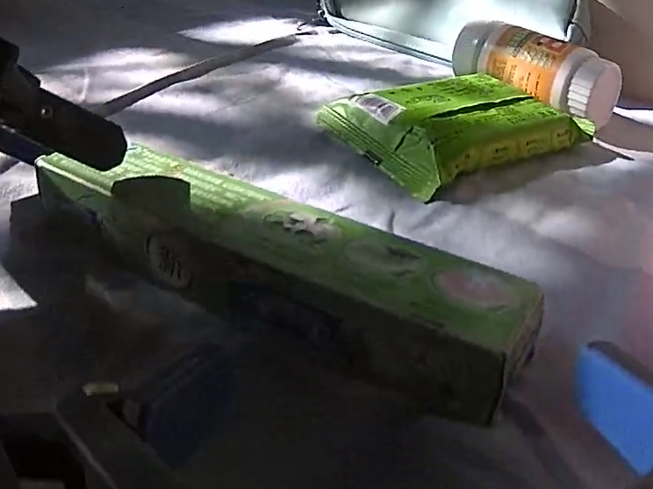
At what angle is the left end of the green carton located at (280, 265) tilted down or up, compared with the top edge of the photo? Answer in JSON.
{"direction": "up", "degrees": 22}
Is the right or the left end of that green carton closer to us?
right
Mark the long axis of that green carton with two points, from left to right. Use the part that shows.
(38, 158) and (528, 361)
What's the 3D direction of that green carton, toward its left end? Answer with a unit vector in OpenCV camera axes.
[-0.81, -0.30, 0.50]
